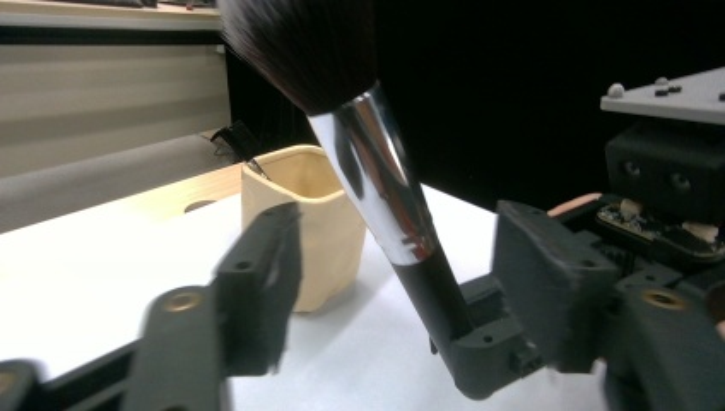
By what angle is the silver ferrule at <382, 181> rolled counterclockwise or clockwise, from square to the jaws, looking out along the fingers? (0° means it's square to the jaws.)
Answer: 24 degrees CCW
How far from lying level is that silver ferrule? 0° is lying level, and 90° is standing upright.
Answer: 58 degrees
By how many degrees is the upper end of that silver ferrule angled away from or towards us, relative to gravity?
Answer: 6 degrees towards
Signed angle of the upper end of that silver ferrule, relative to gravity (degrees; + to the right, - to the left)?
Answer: -31
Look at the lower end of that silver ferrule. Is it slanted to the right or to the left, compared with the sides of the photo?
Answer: Right
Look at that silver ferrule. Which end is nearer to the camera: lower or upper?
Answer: Upper
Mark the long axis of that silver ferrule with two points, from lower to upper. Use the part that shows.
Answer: <418, 262> and <345, 99>
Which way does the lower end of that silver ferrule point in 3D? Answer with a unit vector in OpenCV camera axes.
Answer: x=0.39, y=0.79, z=0.47
